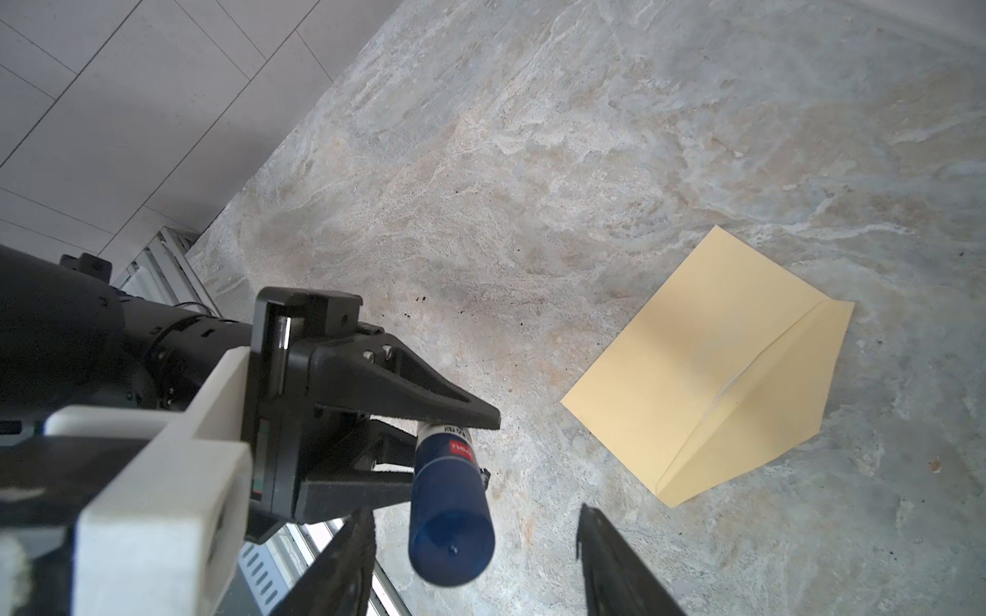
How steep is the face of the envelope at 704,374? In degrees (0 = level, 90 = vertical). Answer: 1°
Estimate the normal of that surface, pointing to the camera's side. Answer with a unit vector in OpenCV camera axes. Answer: [-0.21, -0.27, -0.94]
